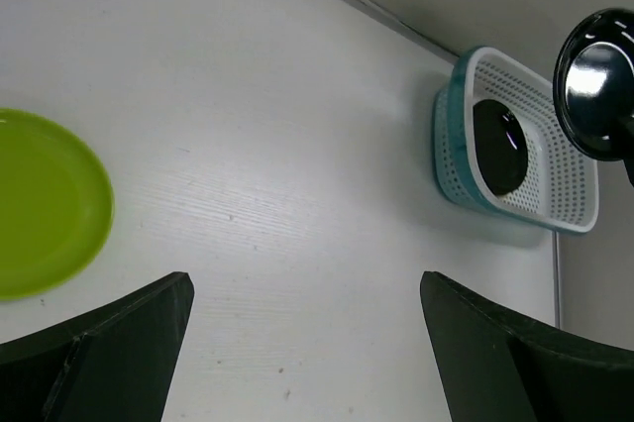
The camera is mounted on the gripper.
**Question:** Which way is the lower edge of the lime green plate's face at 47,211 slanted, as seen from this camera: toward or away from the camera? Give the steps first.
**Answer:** Normal (right, down, forward): x=0.49, y=-0.16, z=-0.86
Result: Toward the camera

